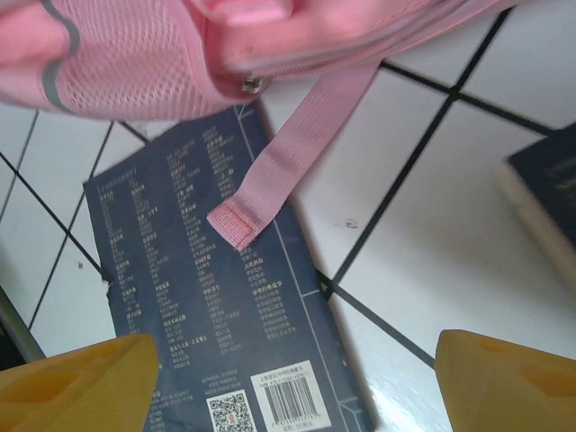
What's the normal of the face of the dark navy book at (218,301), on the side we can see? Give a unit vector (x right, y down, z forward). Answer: x=-0.39, y=-0.09, z=-0.91
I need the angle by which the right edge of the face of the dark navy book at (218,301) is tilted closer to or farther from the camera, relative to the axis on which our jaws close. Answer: closer by 22 degrees
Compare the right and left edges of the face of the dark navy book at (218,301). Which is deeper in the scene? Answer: left
